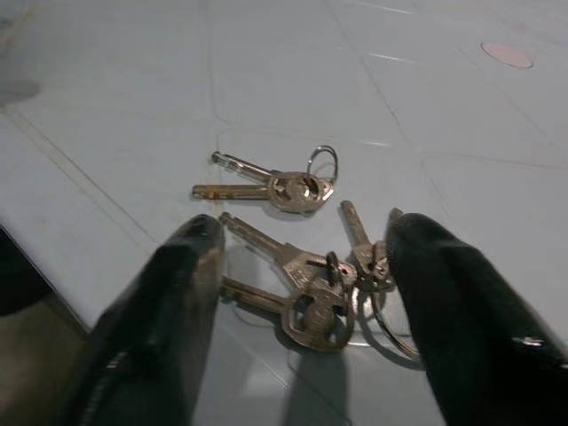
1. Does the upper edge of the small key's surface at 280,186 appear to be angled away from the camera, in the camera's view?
Yes.
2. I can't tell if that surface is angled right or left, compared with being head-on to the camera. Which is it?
Right.
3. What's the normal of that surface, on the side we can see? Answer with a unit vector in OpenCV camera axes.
(0.18, -0.66, -0.73)
